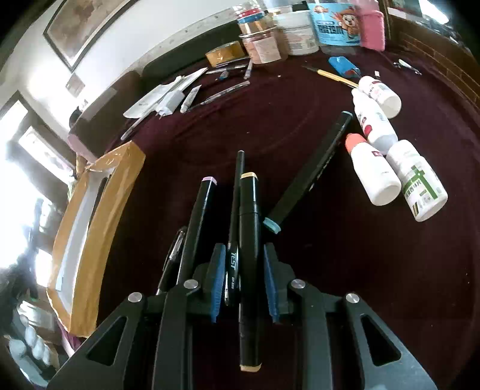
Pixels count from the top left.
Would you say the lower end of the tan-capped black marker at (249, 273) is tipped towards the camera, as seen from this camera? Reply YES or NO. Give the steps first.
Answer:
Ends: lower (248, 371); upper (248, 172)
Axis, upper to lower (right, down, forward): x=-0.02, y=0.77, z=-0.64
Result: YES
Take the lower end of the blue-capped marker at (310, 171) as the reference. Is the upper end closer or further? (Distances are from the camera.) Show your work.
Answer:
Ends: upper (350, 112); lower (267, 229)
Axis, lower to upper (right, down, forward): x=0.64, y=-0.75, z=0.19
Result: further
